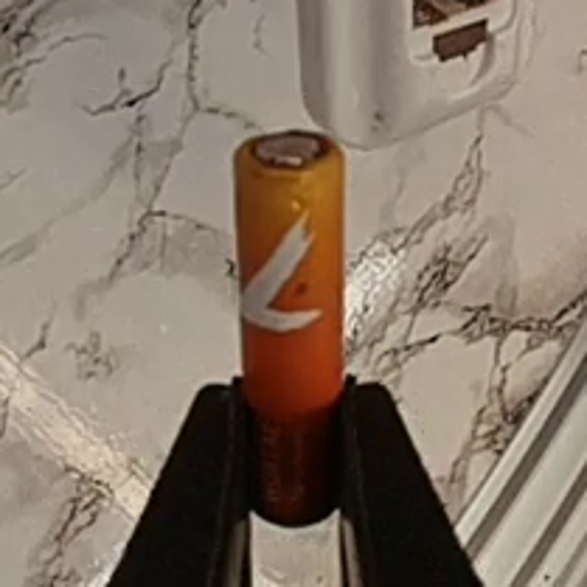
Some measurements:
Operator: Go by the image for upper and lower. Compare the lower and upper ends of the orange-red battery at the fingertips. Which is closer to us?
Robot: Upper.
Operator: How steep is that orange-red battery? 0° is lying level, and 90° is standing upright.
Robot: 30°.
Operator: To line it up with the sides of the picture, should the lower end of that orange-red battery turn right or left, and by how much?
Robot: Turn it left by 1°.
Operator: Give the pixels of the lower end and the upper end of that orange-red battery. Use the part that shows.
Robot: 295,523 and 288,133
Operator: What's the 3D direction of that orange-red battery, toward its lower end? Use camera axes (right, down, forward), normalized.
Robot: x=0.02, y=0.85, z=0.53
